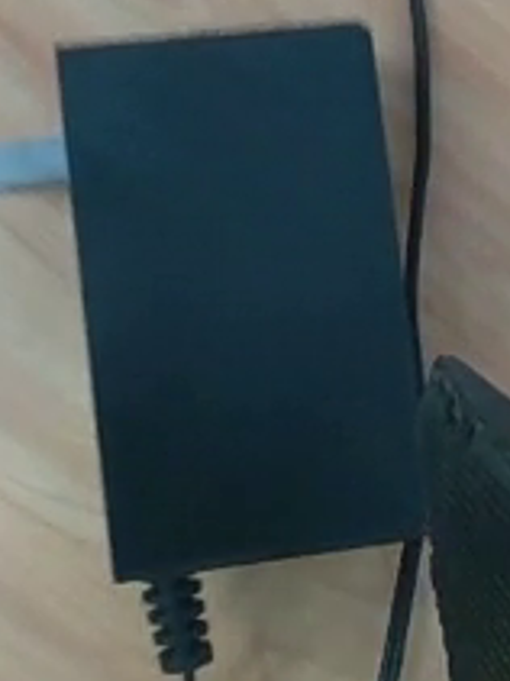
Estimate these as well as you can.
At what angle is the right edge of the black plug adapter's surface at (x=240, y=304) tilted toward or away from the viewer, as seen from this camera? Away by 5°
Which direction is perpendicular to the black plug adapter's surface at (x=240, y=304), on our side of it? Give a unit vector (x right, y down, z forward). (0.09, 0.01, -1.00)
